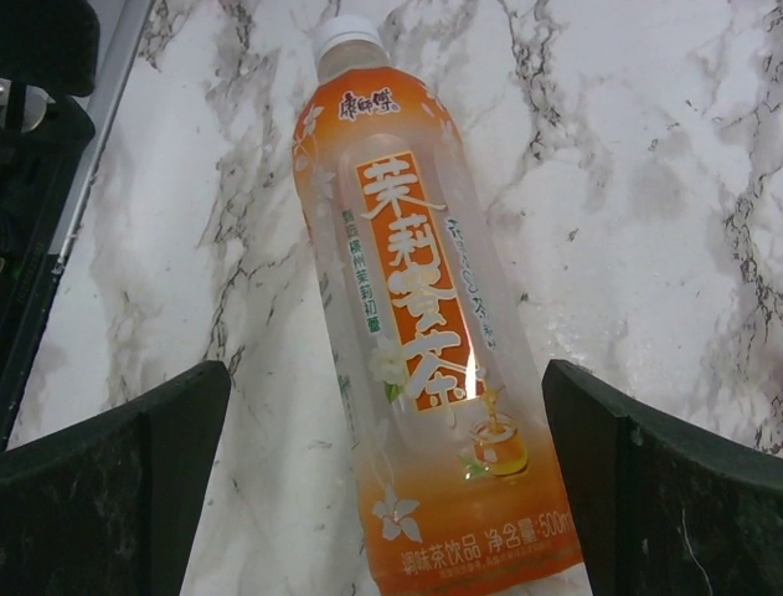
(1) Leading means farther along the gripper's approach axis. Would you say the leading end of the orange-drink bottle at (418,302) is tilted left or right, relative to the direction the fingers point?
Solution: left
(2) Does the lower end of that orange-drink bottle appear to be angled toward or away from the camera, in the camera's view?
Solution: toward
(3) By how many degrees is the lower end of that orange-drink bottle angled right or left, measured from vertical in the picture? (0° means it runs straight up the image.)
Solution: right by 16°
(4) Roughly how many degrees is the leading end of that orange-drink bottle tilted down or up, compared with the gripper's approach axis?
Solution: up by 17°
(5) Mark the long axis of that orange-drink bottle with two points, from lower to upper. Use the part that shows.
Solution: (499,590) and (338,17)
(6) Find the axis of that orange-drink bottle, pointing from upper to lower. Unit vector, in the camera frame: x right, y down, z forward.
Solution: [0.23, 0.89, -0.39]
